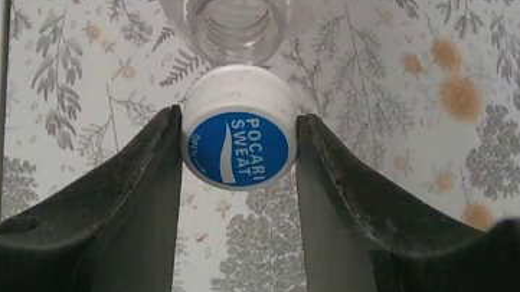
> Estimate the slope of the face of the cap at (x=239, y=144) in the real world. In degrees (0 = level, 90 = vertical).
47°
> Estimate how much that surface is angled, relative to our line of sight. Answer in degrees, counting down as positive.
34
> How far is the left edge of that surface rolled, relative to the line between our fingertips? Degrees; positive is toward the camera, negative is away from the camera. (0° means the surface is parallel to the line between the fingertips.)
1
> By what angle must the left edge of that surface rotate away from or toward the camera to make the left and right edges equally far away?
turn it away from the camera by 1°
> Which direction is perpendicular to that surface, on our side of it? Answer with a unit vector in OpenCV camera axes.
x=0.04, y=0.57, z=-0.82
